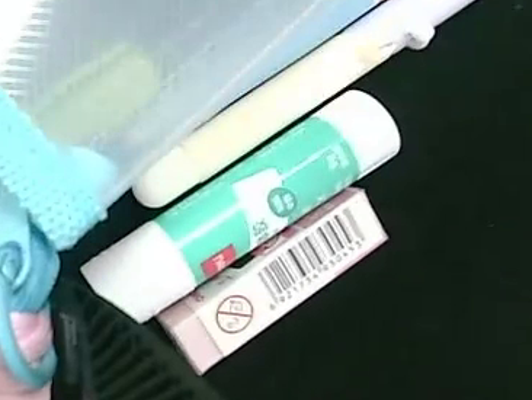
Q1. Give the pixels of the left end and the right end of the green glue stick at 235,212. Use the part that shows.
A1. 100,301 and 387,112

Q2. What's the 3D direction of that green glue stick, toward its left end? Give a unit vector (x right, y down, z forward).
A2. x=-0.78, y=0.54, z=-0.33

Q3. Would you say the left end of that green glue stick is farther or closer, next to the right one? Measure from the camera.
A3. closer

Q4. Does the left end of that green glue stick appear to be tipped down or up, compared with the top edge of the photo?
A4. down

